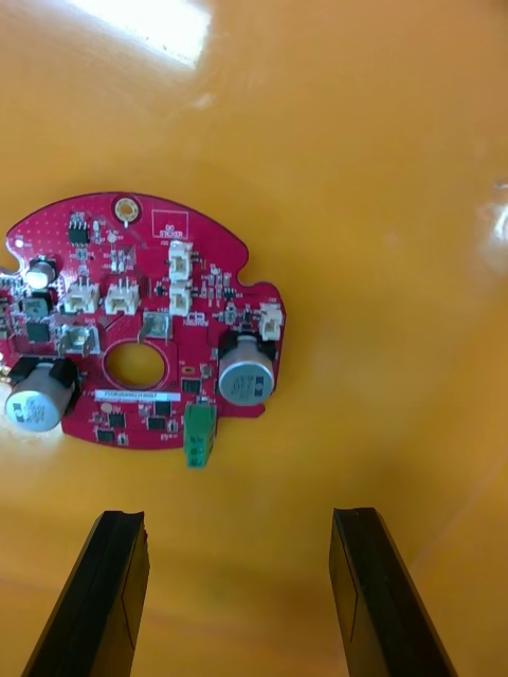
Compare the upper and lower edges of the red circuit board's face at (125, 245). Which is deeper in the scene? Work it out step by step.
Normal (right, down, forward): x=0.07, y=0.52, z=-0.85
Result: lower
